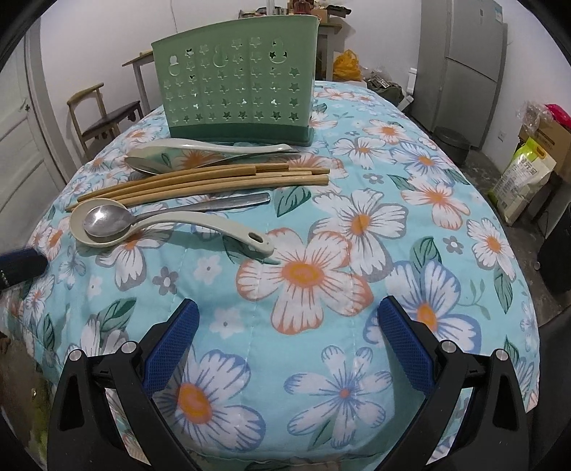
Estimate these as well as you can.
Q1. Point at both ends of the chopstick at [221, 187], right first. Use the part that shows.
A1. [328, 179] and [117, 204]

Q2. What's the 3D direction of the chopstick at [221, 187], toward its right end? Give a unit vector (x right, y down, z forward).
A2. (1.00, -0.08, 0.05)

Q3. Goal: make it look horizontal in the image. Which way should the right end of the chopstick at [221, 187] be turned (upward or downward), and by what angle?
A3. turn it 7° down

